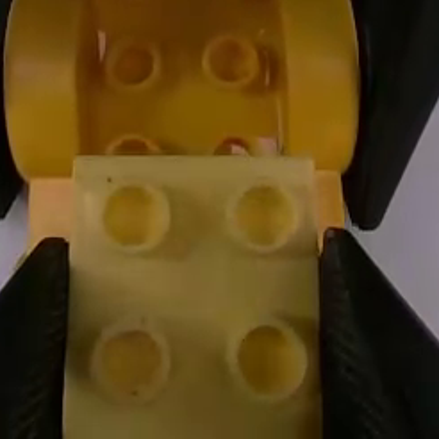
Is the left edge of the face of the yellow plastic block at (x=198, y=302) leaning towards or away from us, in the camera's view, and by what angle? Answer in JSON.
{"direction": "towards", "degrees": 4}
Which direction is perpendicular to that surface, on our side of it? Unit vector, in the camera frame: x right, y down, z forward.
x=0.10, y=-0.10, z=-0.99
